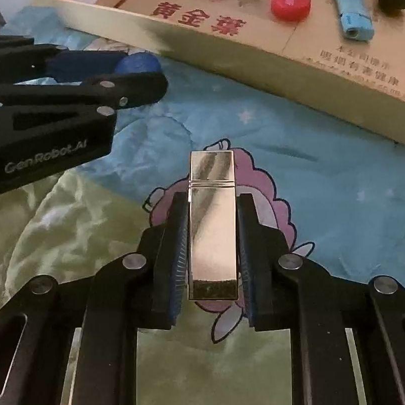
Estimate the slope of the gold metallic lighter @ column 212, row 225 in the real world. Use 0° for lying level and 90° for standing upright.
1°.
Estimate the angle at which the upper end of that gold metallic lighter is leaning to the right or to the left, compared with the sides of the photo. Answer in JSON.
{"direction": "right", "degrees": 1}
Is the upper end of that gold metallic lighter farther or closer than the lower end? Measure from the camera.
Farther.
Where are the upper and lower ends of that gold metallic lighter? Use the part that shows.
column 214, row 149 and column 211, row 301
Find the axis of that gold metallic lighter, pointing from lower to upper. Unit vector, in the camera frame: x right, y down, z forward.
[0.03, -0.95, 0.31]
